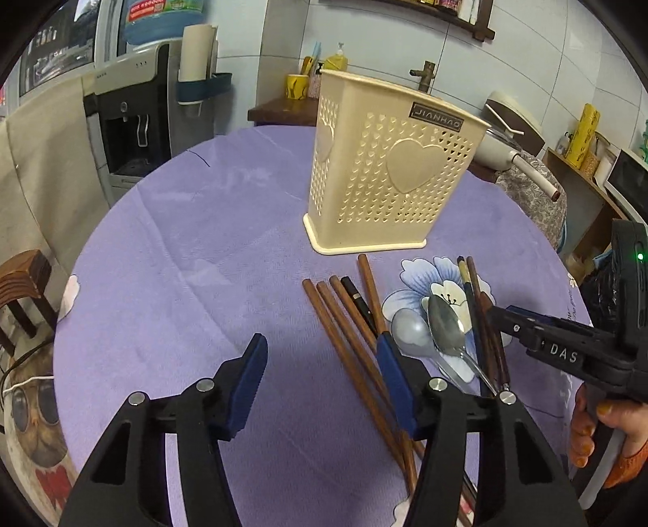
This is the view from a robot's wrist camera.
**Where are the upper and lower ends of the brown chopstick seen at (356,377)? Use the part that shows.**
(305,279) and (408,472)

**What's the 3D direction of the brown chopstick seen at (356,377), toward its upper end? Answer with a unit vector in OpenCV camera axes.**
x=-0.42, y=-0.71, z=0.57

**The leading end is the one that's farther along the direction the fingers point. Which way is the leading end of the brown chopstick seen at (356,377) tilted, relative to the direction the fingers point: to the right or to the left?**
left

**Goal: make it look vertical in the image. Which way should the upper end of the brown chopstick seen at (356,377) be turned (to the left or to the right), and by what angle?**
turn it 28° right

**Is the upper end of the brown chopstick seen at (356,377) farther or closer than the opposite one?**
farther

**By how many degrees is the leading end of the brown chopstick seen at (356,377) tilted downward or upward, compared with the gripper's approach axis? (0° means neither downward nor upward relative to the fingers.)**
38° up

